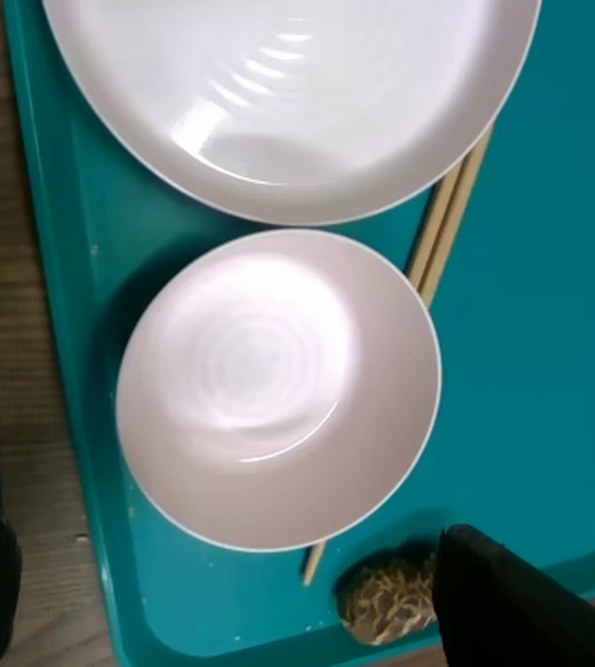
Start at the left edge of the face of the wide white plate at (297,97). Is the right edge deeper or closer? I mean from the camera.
Deeper.
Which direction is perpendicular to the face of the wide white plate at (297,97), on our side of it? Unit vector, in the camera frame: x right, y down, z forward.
(0.33, 0.19, -0.93)
